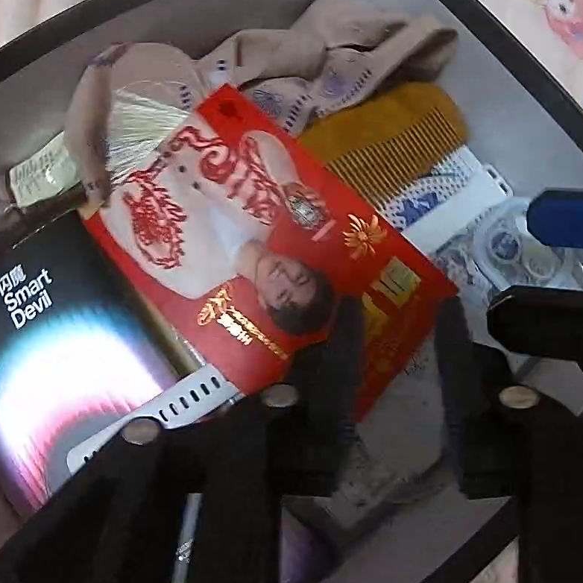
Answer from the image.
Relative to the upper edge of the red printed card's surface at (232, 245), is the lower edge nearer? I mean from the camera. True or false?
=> True.
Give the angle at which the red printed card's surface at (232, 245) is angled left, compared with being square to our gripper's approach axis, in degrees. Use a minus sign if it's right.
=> -10
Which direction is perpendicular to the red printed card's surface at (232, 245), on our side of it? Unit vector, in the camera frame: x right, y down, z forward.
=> x=-0.05, y=-0.08, z=-1.00
